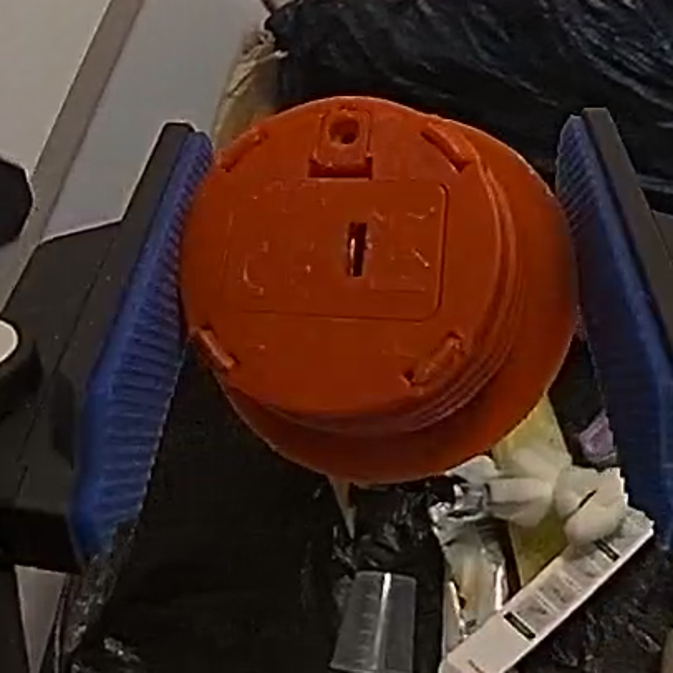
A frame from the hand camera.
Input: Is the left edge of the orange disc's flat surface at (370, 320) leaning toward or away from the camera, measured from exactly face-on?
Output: Away from the camera.
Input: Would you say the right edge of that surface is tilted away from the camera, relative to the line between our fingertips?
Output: No.
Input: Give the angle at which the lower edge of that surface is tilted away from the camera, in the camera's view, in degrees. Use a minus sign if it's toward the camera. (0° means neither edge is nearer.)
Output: -8
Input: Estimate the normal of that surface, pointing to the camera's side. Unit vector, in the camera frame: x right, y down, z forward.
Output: x=-0.23, y=-0.12, z=-0.97
